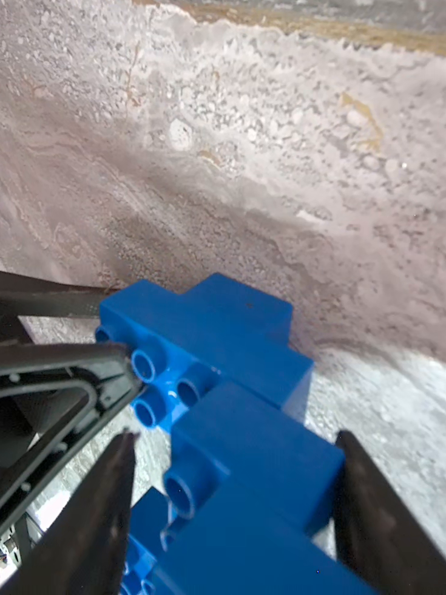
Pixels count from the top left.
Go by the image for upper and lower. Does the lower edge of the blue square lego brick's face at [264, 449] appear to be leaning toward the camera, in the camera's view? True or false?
true
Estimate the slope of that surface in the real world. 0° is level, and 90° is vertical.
86°
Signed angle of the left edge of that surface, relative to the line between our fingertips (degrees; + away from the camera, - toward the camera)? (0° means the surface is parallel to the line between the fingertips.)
-1
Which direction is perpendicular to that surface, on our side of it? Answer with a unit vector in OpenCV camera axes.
(0.03, -0.82, -0.57)
